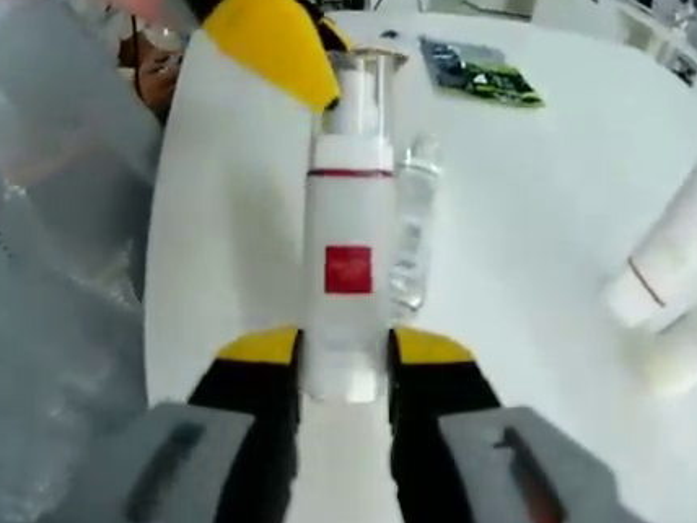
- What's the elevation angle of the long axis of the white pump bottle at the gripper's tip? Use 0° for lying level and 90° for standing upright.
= 40 degrees.
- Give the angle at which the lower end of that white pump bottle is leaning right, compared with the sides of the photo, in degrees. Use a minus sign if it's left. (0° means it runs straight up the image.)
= -3
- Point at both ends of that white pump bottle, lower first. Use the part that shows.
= <339, 401> and <361, 50>
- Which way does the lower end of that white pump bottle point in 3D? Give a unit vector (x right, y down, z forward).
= (-0.06, 0.99, 0.16)
